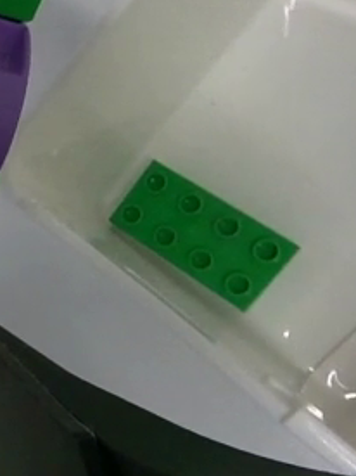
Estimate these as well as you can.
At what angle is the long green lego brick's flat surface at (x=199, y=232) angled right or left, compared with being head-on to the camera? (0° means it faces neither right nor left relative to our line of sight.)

4 degrees left

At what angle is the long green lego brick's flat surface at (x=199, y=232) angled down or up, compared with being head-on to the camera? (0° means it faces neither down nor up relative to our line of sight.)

7 degrees up

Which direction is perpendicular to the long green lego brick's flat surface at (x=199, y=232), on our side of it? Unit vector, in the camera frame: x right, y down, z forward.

x=-0.09, y=-0.11, z=-0.99

